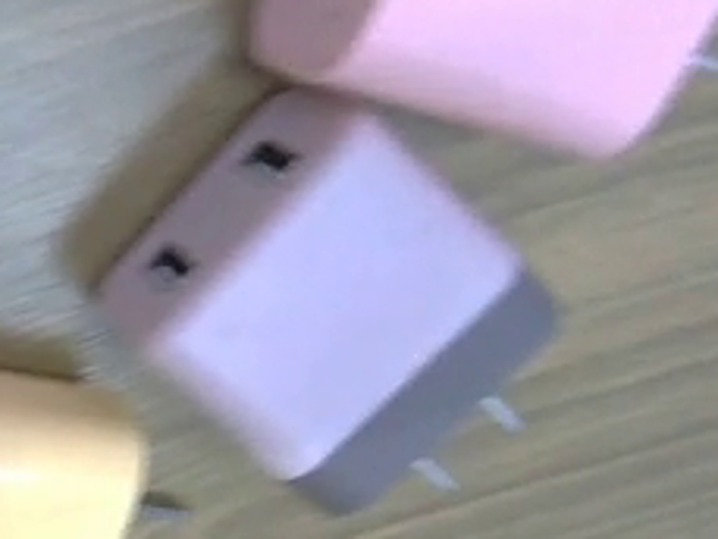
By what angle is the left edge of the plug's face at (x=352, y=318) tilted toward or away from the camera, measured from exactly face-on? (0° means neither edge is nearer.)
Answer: Toward by 28°.
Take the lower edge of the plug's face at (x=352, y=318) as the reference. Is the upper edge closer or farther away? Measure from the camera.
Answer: Closer.
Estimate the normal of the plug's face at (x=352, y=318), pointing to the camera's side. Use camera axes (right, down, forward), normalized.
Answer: [0.44, 0.30, -0.84]
